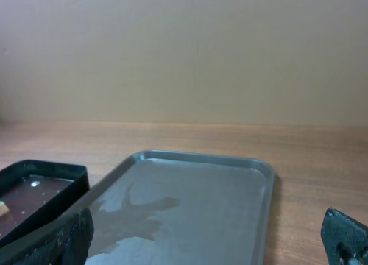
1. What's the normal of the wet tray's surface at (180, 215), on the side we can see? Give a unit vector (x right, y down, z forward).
(-0.14, -0.90, -0.42)
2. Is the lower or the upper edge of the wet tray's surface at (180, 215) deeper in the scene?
Upper.
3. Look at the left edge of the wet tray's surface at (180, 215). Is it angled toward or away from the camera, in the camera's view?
Away.
